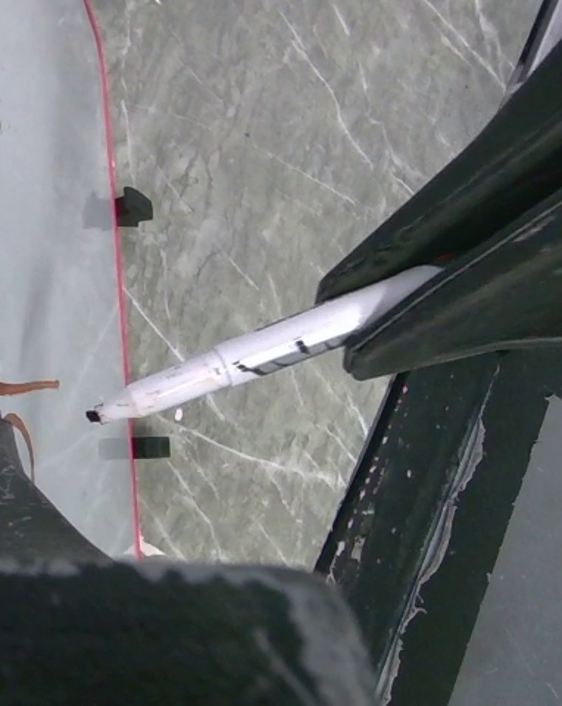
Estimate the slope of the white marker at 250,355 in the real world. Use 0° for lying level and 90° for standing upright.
23°
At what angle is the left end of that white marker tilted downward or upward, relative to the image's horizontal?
23° down
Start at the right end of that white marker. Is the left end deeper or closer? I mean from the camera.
closer
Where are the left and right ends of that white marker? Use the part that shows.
90,423 and 442,274
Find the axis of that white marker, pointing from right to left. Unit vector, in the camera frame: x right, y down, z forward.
(-0.89, 0.40, -0.20)
